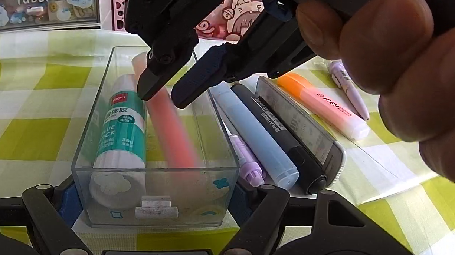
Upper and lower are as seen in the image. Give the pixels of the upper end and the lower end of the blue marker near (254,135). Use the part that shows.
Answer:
(214,84) and (291,187)
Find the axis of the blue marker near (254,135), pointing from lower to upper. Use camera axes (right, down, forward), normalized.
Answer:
(-0.40, -0.59, 0.71)
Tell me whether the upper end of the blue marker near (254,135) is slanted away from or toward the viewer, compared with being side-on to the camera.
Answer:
Away.
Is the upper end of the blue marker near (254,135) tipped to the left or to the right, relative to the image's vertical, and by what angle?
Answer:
Left by 37 degrees.
